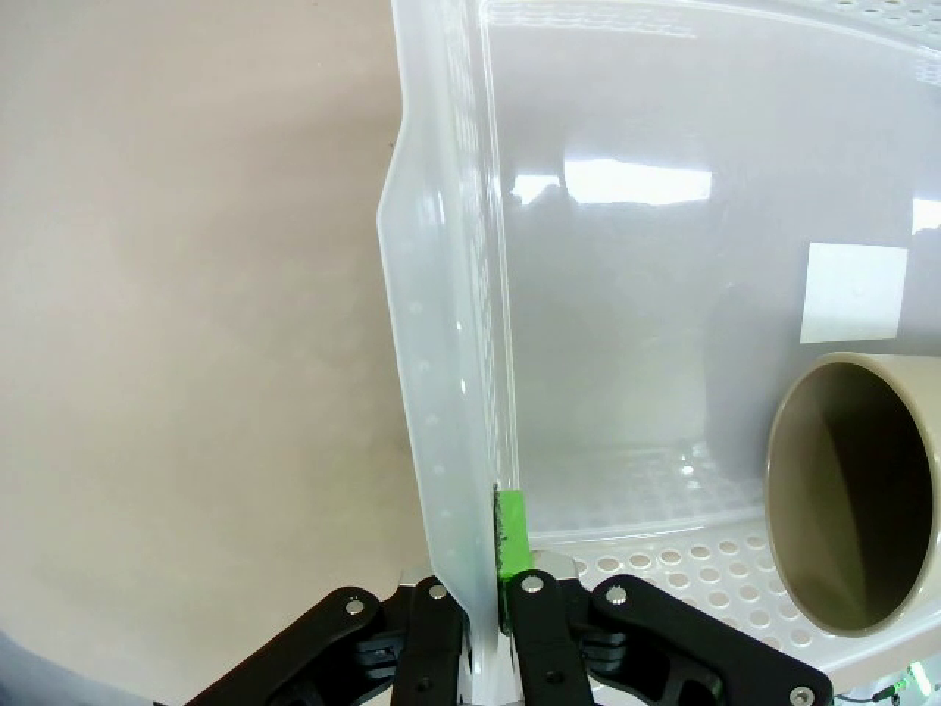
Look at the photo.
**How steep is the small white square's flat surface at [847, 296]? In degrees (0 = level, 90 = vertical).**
2 deg.

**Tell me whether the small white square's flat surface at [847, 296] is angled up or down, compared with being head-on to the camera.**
Down.

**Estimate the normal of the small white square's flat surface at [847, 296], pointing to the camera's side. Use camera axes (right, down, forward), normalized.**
[-0.02, 0.36, -0.93]

